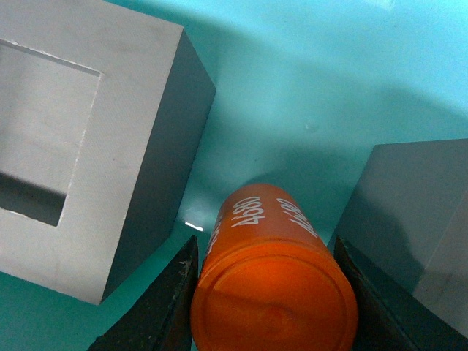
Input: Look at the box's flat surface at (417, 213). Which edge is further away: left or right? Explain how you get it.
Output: Normal (right, down, forward): [-0.94, -0.34, -0.06]
Result: left
